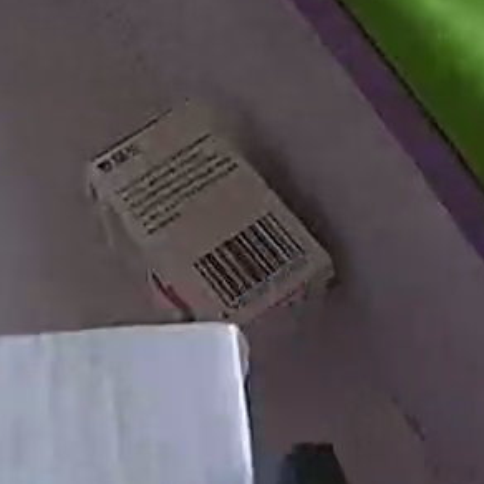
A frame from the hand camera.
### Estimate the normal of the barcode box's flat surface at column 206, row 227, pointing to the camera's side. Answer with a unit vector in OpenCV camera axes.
x=0.01, y=-0.45, z=-0.89

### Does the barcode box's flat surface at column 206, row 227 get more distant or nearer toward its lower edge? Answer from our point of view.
nearer

